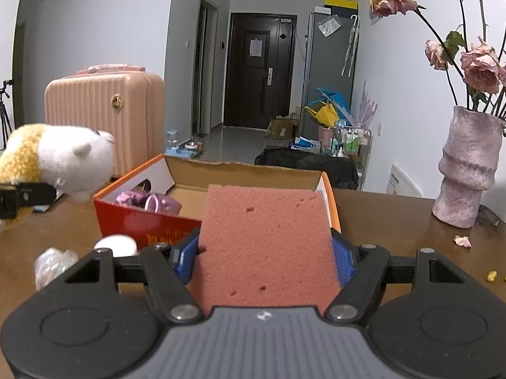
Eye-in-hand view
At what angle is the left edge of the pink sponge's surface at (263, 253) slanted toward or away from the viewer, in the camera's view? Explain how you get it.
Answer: Normal (right, down, forward): (0.05, -0.67, -0.74)
Result: 5 degrees toward
